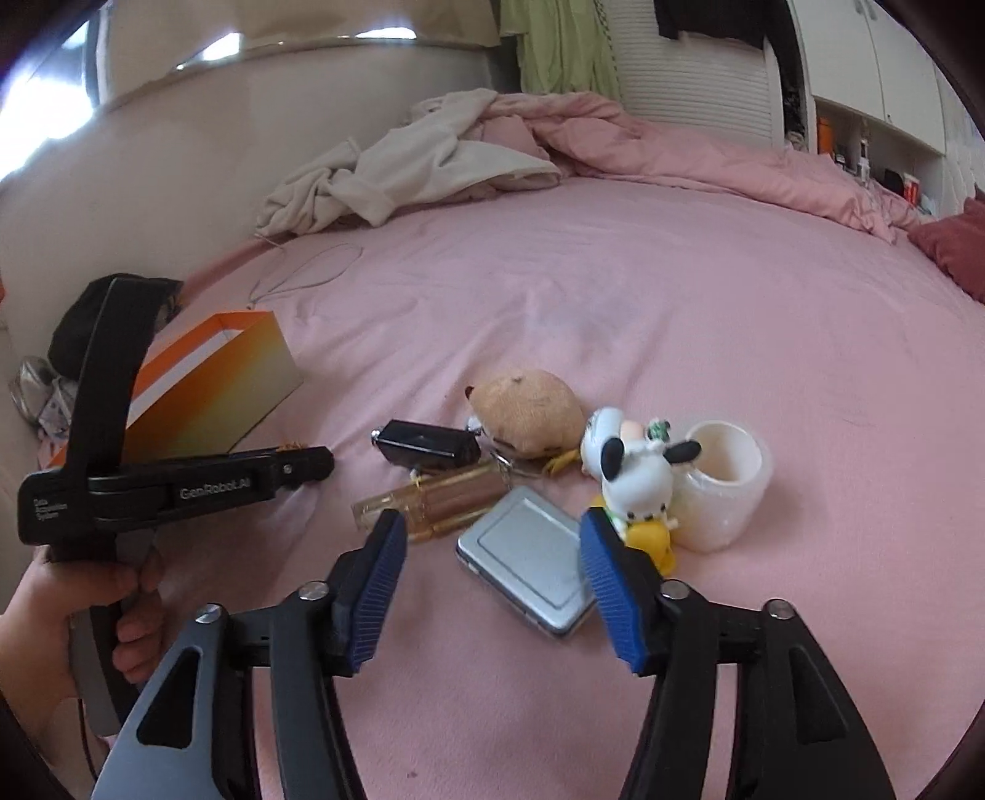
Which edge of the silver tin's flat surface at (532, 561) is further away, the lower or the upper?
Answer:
upper
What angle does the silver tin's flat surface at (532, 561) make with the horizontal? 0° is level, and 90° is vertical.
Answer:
4°
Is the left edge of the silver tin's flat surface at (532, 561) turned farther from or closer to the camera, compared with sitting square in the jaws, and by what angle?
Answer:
farther by 11°
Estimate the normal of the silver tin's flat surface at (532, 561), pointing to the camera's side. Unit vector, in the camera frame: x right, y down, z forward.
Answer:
[-0.19, -0.78, -0.59]
